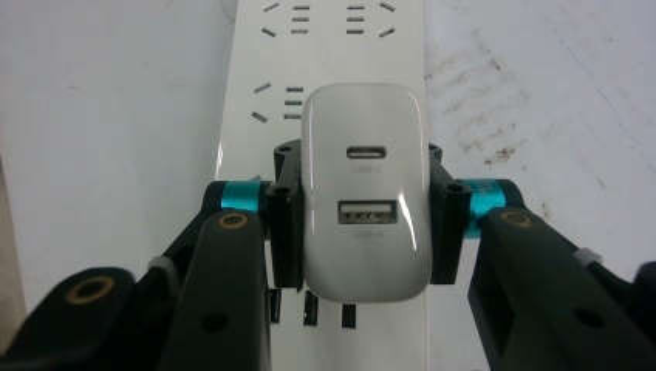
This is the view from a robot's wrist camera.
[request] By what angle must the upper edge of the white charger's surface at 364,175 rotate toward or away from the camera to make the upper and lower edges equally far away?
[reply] Turn it toward the camera by 15 deg.
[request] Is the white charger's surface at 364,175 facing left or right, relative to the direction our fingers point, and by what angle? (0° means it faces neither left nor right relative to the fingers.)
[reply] Left by 1 deg.
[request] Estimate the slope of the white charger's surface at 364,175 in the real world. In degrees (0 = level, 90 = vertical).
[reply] 3 deg.
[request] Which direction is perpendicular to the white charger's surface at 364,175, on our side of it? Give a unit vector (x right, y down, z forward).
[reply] x=-0.01, y=-0.23, z=-0.97
